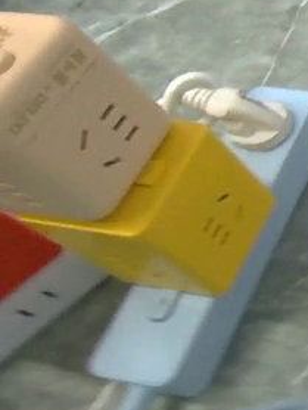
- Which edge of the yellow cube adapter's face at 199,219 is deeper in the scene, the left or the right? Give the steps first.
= Normal (right, down, forward): (0.69, 0.18, -0.71)
Result: right
